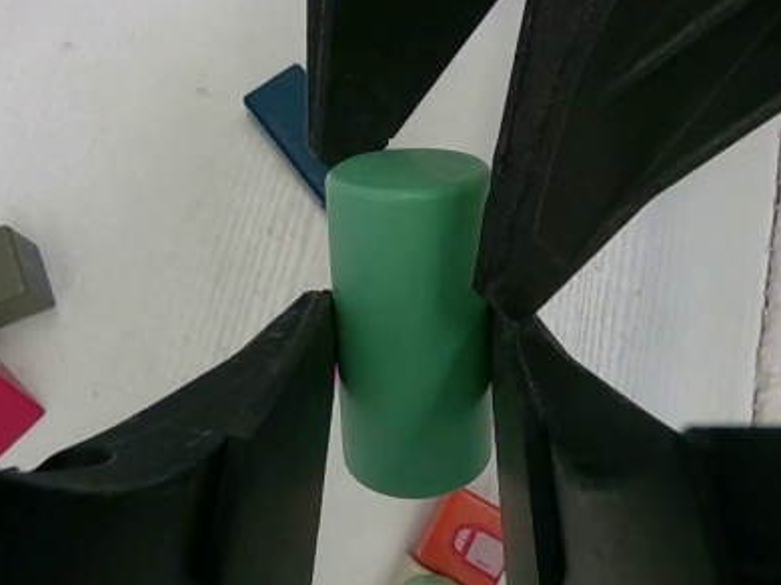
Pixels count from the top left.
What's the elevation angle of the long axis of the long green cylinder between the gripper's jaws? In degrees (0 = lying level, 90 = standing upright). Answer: 37 degrees
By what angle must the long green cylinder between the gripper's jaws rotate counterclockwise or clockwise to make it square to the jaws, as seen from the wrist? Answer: Turn it CW by 2 degrees
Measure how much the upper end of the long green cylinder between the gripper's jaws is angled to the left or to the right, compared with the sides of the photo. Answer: Left by 3 degrees
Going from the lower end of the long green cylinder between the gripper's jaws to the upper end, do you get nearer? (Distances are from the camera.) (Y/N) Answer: Y
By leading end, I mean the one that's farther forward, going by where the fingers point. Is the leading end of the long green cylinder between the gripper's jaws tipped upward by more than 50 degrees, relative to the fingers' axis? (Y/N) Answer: Y
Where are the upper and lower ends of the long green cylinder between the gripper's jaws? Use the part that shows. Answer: (399, 151) and (416, 497)
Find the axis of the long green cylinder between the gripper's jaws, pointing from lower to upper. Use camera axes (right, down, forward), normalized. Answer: x=-0.05, y=-0.91, z=-0.42
